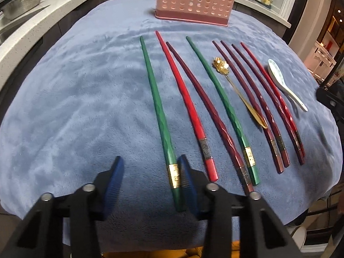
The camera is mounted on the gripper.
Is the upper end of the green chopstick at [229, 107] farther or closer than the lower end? farther
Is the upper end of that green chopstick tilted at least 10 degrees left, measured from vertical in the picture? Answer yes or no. yes
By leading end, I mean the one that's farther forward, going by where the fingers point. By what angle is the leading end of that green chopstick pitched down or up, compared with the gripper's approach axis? up by 45 degrees
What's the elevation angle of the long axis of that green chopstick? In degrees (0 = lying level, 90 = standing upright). 0 degrees
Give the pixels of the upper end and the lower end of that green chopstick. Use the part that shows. [186, 36] and [256, 185]
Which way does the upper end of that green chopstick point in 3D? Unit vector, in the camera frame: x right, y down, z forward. (-0.23, -0.88, 0.41)
